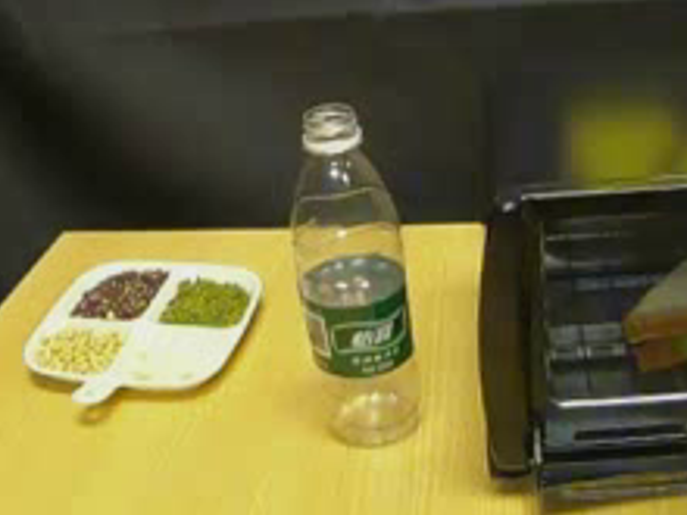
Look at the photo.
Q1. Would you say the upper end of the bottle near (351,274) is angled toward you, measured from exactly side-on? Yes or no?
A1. yes

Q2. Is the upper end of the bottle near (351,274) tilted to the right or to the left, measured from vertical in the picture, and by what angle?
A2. left by 9°

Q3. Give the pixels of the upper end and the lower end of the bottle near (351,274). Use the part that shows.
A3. (327,104) and (379,444)

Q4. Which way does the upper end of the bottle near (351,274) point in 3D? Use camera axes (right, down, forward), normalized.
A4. [-0.12, -0.93, -0.34]

